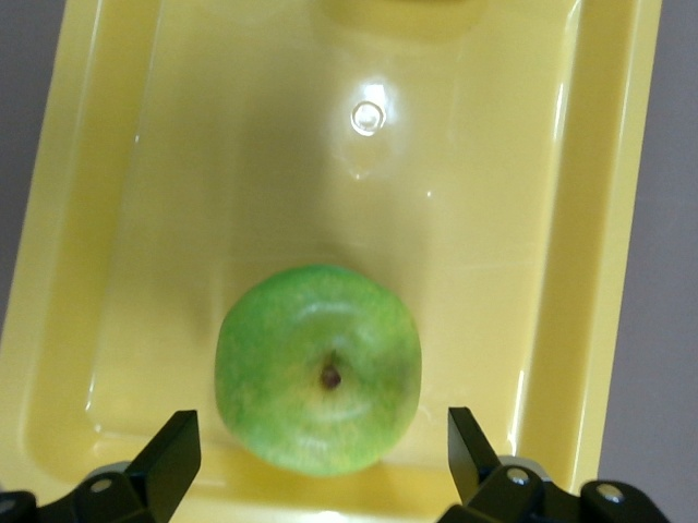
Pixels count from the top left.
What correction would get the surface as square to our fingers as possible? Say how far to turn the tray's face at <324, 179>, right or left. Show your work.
Normal (right, down, forward): x=0.14, y=-0.02, z=-0.99
Fingers: x=0.00, y=-0.11, z=0.99
Result: Turn it left by 8 degrees
